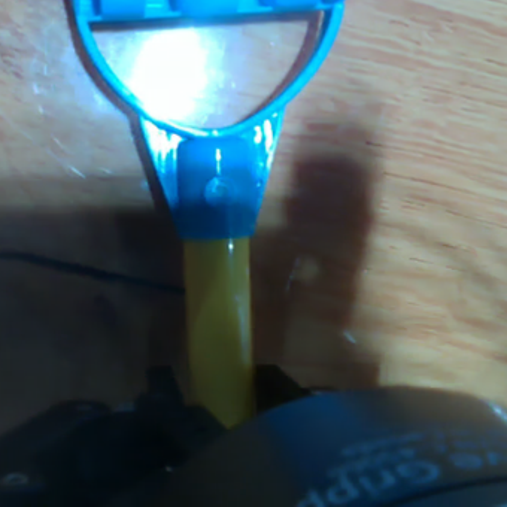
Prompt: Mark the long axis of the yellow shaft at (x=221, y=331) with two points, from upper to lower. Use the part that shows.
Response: (x=211, y=240) and (x=231, y=425)

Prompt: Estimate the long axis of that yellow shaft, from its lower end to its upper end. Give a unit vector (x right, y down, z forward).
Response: [-0.10, -0.99, -0.01]

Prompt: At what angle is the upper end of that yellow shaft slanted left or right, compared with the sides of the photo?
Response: left by 6°

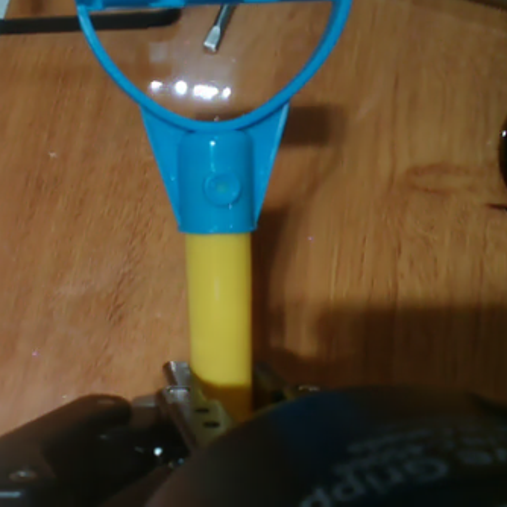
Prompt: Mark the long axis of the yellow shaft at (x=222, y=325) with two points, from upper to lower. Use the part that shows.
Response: (x=216, y=234) and (x=228, y=421)

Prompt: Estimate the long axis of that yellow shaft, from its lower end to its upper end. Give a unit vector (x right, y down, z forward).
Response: [-0.05, -0.98, -0.17]

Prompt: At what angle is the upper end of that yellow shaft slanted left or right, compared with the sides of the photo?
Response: left by 4°

